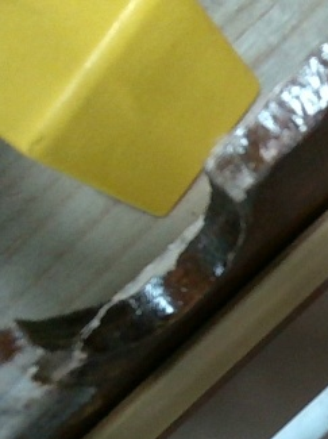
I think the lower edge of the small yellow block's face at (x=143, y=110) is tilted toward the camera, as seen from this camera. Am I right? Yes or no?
No
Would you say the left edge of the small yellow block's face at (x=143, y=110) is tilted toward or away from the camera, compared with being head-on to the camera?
Toward
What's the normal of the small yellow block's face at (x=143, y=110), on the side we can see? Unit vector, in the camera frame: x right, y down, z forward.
x=0.53, y=0.60, z=-0.59
